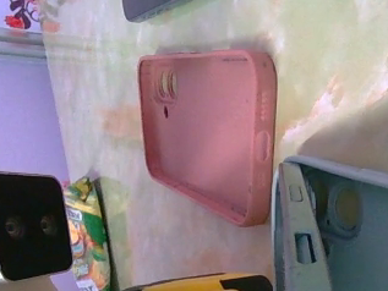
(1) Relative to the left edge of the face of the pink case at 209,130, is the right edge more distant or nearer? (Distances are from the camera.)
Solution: Nearer
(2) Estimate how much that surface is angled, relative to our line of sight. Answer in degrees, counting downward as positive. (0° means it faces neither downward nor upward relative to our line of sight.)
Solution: 1
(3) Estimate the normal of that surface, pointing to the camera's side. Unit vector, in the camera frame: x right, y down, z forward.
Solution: (-0.93, 0.03, -0.37)
